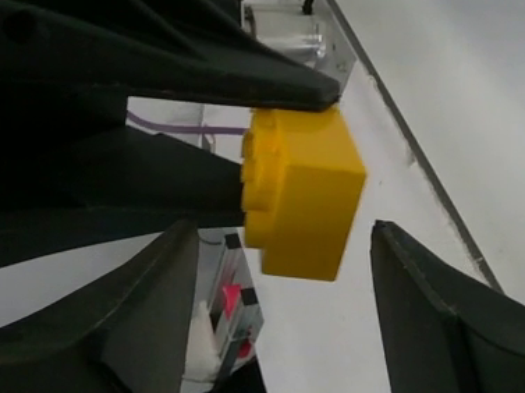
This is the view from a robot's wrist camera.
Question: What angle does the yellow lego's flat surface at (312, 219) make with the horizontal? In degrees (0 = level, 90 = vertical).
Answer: 73°

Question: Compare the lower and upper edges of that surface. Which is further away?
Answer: lower

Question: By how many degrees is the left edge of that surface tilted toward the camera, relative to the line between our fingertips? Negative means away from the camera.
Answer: 5

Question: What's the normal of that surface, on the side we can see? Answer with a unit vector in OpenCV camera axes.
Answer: x=0.04, y=0.52, z=-0.85

